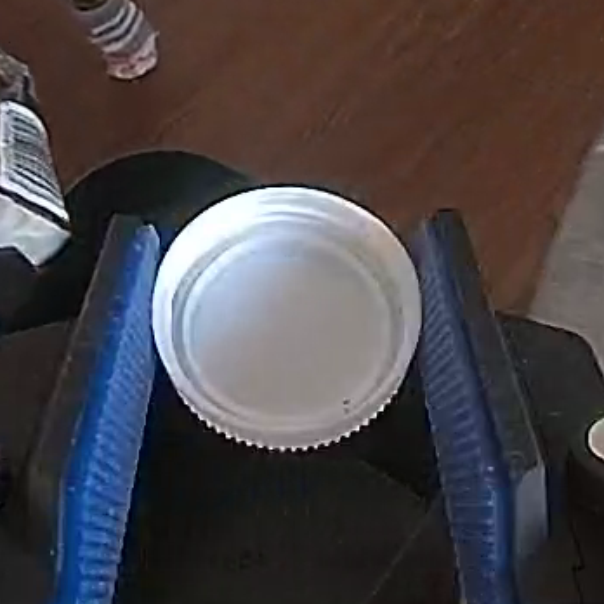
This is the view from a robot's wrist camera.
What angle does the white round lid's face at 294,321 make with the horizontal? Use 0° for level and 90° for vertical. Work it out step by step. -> Normal (right, down, forward): [-0.09, -0.20, -0.97]
Up: [-0.12, -0.45, -0.88]
Result: 15 degrees
